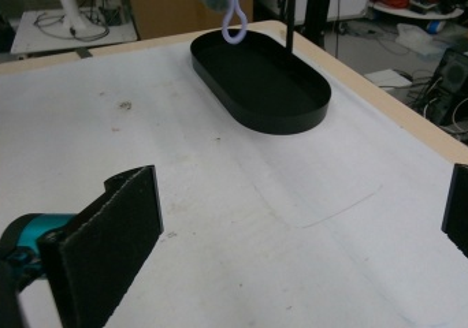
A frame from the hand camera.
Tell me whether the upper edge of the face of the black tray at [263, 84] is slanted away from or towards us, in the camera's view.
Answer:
away from us
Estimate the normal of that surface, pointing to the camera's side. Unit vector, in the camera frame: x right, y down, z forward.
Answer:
(-0.04, -0.69, -0.72)
